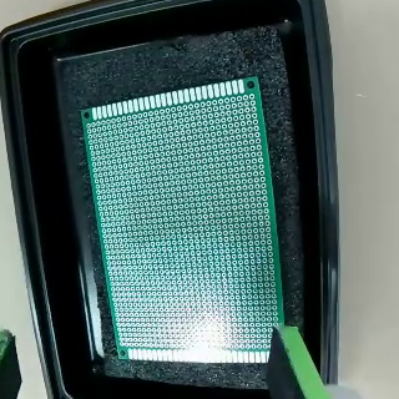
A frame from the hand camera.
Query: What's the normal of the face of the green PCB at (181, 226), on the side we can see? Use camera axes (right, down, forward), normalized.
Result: [-0.23, 0.14, -0.96]
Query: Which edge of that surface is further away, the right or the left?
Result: The left edge.
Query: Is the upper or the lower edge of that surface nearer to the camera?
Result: The upper edge.
